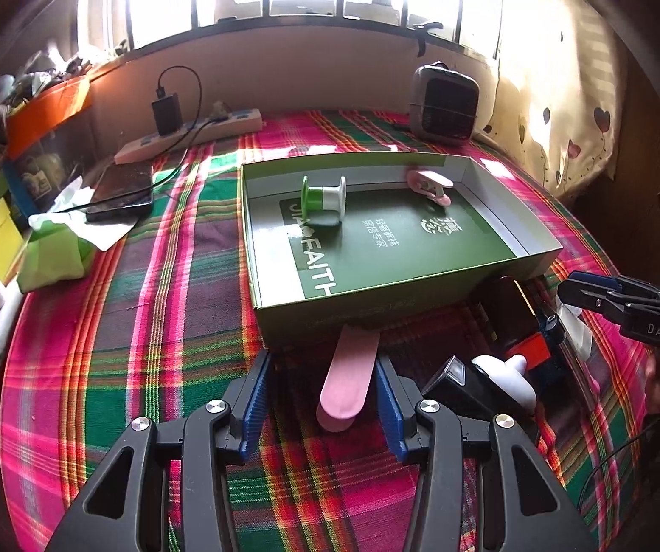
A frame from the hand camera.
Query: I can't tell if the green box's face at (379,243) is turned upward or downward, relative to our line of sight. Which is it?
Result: up
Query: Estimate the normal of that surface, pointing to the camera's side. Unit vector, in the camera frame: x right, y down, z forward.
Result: (0.06, -0.65, -0.76)
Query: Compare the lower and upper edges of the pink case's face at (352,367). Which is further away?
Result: upper
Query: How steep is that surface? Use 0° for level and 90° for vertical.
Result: 9 degrees
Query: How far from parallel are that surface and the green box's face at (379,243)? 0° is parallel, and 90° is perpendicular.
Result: 9 degrees
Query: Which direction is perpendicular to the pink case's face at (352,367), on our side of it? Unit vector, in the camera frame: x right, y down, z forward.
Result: (0.05, -0.76, -0.64)
